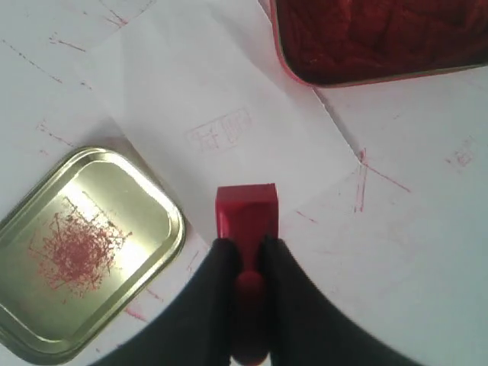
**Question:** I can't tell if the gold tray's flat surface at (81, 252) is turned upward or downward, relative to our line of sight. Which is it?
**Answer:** down

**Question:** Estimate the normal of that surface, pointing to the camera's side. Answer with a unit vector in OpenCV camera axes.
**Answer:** x=0.05, y=0.16, z=-0.99

